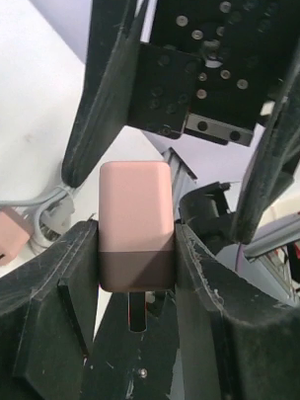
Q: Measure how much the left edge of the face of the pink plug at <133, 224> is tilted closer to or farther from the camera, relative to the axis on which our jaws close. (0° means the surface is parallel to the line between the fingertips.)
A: Closer by 5°.
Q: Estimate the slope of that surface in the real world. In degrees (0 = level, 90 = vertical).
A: 53°.
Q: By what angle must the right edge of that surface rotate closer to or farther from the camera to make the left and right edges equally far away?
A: Turn it closer to the camera by 2°.
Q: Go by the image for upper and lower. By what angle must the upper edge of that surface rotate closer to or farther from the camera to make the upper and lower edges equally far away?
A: Turn it closer to the camera by 5°.
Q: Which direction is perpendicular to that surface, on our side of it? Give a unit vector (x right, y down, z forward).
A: x=0.07, y=-0.16, z=-0.99
